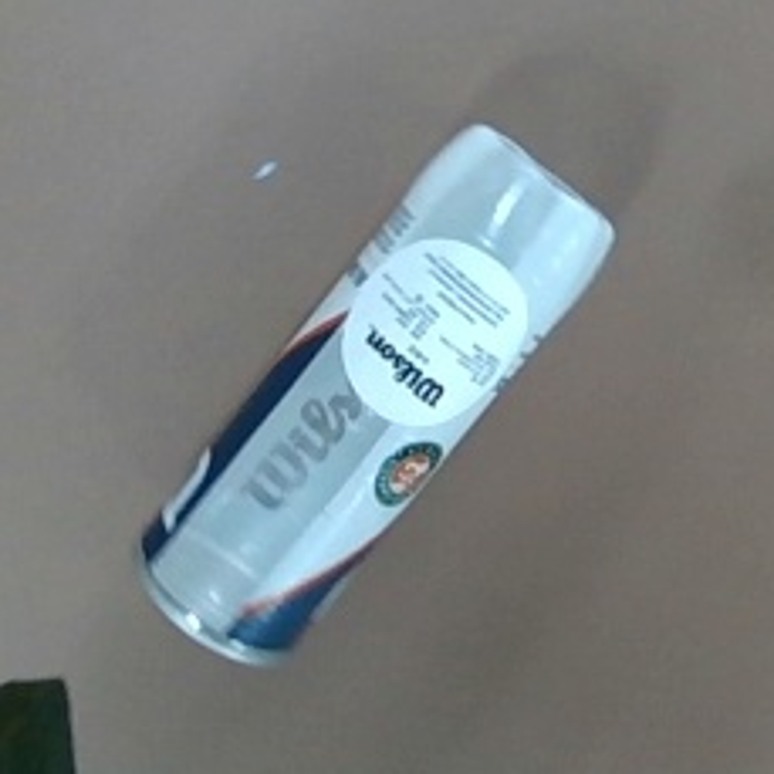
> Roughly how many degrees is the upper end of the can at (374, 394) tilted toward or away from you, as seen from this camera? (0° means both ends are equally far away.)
14 degrees toward
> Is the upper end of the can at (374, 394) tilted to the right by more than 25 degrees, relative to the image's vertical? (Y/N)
Y
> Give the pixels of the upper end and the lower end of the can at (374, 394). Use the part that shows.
(547, 168) and (189, 636)
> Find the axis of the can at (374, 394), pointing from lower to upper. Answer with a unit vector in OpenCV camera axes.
(0.59, -0.77, -0.23)
